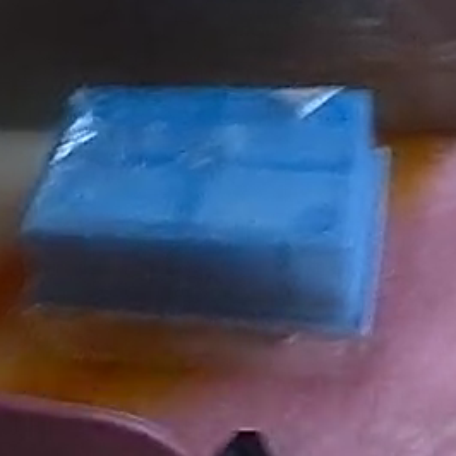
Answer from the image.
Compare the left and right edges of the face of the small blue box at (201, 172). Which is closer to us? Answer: the right edge
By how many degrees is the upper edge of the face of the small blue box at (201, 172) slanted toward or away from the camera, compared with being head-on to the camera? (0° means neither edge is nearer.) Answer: away from the camera by 44 deg
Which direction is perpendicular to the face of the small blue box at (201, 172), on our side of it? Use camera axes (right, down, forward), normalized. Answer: (-0.10, -0.66, -0.75)
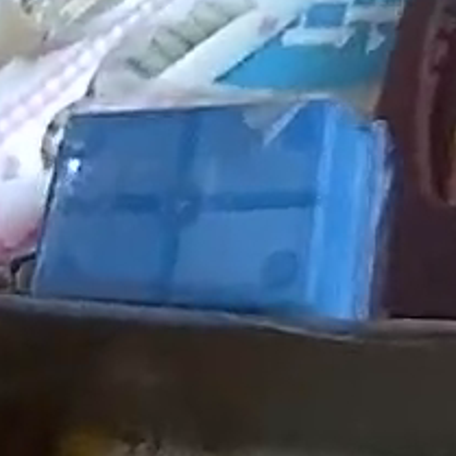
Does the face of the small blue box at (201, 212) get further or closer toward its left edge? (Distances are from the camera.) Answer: further
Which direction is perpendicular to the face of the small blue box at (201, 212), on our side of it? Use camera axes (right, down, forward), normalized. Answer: (-0.39, -0.31, -0.87)
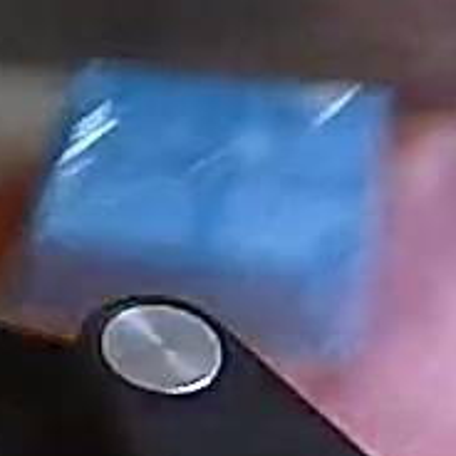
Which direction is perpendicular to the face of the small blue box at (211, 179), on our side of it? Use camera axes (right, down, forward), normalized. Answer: (0.15, -0.49, -0.86)
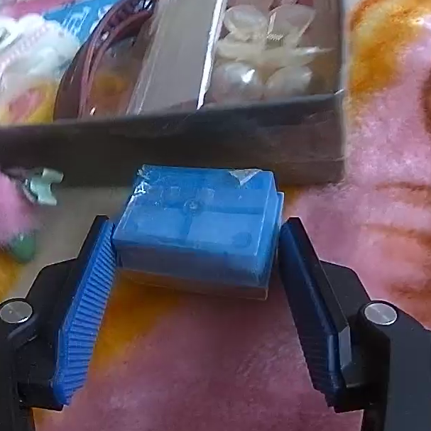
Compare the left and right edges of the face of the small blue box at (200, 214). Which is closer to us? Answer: the right edge
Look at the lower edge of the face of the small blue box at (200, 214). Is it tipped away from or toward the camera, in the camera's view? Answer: toward the camera
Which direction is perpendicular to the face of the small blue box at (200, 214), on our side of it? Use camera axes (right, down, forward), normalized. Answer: (-0.15, -0.60, -0.79)
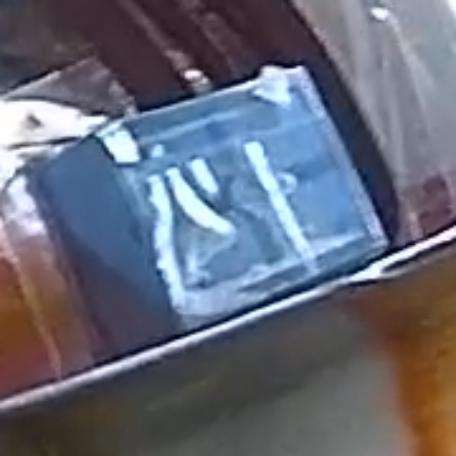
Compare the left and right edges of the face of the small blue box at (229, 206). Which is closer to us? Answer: the left edge
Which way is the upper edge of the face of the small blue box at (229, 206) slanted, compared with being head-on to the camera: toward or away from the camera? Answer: away from the camera
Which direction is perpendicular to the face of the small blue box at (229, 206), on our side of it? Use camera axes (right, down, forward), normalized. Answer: (0.62, -0.36, -0.70)
